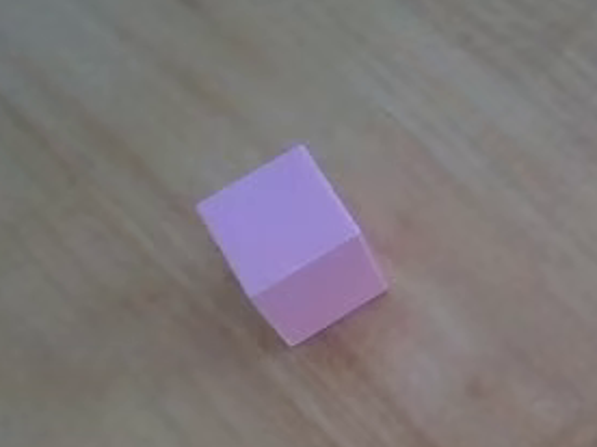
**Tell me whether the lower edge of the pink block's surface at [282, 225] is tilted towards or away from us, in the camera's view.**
Towards us

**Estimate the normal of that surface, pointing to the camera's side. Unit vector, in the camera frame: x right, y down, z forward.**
x=-0.31, y=-0.49, z=-0.82

